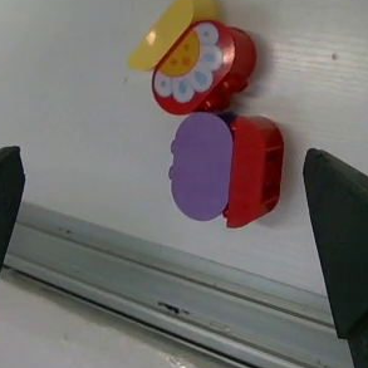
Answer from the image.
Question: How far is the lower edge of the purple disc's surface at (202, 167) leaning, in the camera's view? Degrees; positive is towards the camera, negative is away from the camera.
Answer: -5

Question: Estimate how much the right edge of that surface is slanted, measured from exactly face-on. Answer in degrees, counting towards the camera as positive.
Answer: 28

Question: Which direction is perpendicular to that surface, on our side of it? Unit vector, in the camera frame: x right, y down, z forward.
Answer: x=-0.50, y=0.11, z=-0.86

